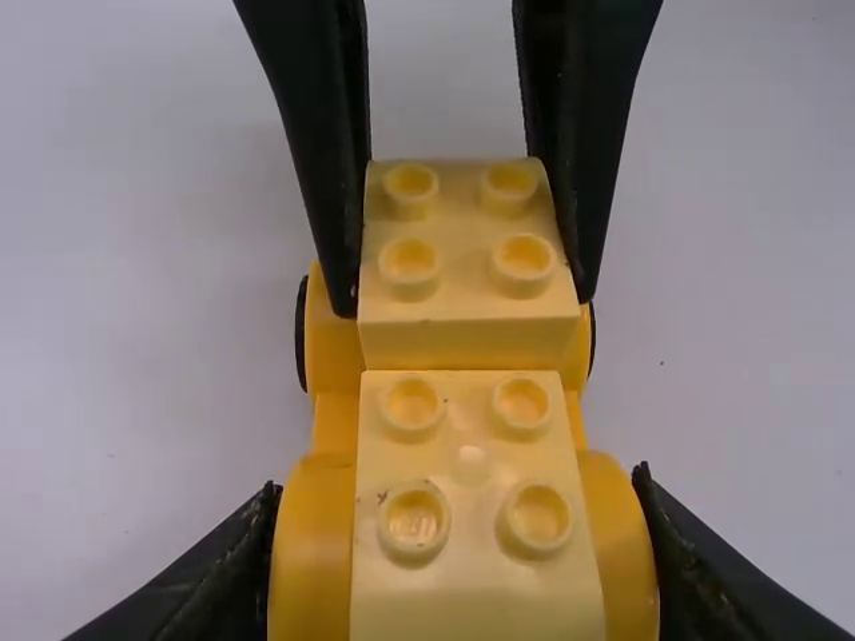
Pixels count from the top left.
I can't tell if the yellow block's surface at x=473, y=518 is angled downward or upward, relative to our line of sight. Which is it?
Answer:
Up
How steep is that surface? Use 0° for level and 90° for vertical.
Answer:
2 degrees
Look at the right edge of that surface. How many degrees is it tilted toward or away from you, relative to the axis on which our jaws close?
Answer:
1 degree away
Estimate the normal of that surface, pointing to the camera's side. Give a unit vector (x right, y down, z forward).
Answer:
(0.00, -0.61, -0.79)
